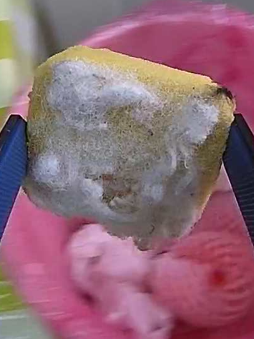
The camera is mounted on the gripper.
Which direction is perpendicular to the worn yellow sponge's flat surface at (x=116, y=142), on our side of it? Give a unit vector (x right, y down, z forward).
(0.00, 0.18, -0.98)
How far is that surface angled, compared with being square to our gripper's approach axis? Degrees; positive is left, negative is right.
1
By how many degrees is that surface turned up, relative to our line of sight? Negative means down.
-7
